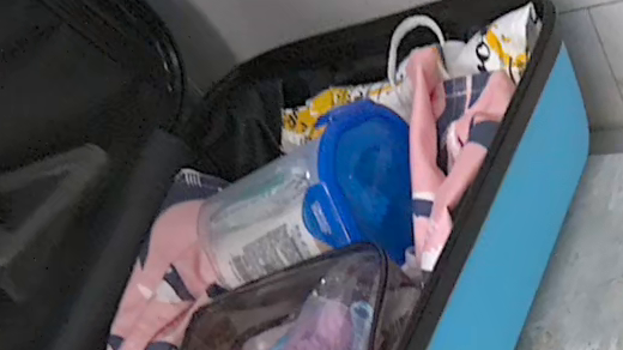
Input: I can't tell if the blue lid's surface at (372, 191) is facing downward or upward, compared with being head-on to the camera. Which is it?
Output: upward
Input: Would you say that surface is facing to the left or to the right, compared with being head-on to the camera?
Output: to the right
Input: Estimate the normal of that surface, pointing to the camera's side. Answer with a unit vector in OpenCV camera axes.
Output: (0.22, -0.33, -0.92)
